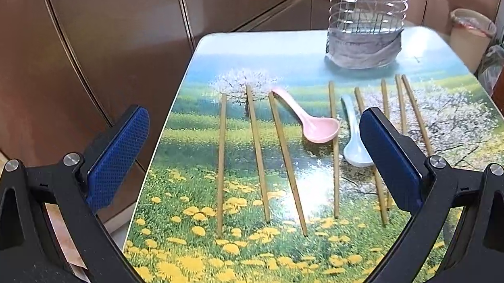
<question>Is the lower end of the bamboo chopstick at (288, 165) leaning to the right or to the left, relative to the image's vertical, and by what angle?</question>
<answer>to the right by 14 deg</answer>
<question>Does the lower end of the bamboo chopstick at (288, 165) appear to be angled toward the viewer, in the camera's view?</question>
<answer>yes</answer>
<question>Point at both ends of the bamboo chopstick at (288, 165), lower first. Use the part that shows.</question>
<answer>(306, 236) and (270, 92)</answer>
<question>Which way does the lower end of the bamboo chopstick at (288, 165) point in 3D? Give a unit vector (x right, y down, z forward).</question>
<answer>(0.12, 0.82, -0.57)</answer>
